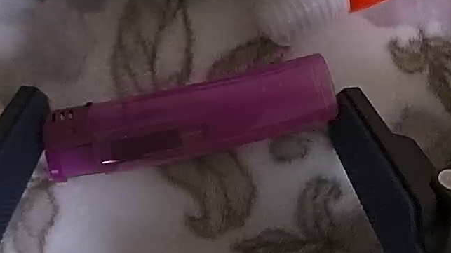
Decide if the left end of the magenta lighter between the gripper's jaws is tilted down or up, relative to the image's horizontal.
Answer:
down
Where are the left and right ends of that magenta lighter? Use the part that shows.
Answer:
(44,150) and (332,83)
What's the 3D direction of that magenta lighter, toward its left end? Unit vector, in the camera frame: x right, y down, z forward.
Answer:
[-0.97, 0.25, -0.06]
